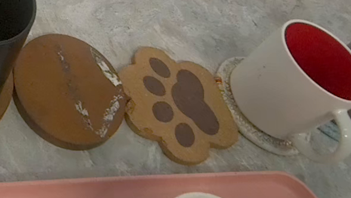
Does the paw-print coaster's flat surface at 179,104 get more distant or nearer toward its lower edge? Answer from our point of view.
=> nearer
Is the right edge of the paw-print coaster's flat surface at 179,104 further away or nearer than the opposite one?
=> further away
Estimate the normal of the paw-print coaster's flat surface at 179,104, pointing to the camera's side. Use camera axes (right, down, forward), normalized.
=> (0.55, -0.50, -0.67)
